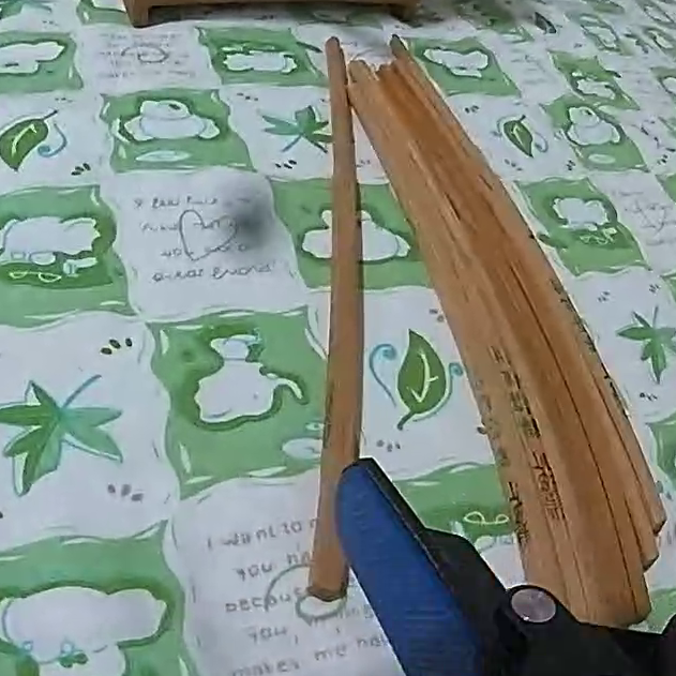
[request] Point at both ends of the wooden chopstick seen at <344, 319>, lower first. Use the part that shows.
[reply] <321, 599> and <335, 38>
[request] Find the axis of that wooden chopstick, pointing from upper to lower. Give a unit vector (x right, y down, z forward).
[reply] [-0.03, 0.81, -0.59]
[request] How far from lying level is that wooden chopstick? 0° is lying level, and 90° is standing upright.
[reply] 0°
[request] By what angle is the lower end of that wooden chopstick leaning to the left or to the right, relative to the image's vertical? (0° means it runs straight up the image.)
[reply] 1° to the left
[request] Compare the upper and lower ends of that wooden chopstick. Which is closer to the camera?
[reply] the lower end
